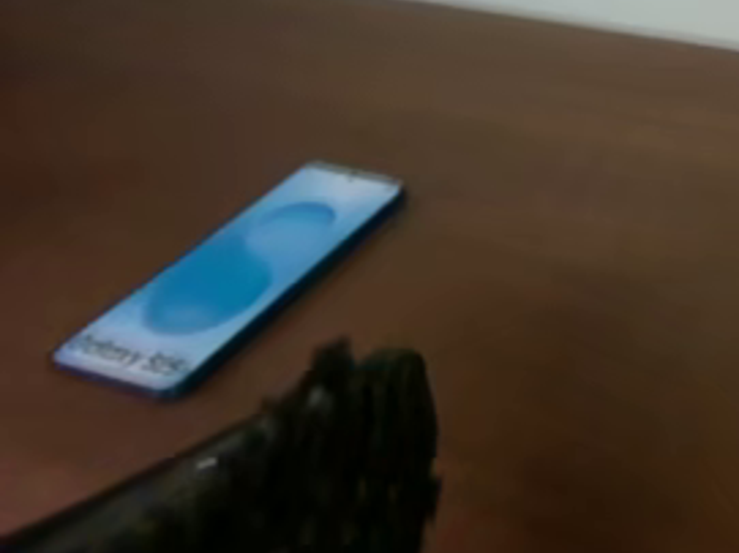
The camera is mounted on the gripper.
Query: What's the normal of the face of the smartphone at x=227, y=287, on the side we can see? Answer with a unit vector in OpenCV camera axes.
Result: x=-0.27, y=-0.73, z=-0.62
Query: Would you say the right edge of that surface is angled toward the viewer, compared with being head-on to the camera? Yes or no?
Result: yes
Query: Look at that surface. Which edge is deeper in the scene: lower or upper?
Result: upper
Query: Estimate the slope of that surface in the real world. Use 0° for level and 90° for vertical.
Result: 1°
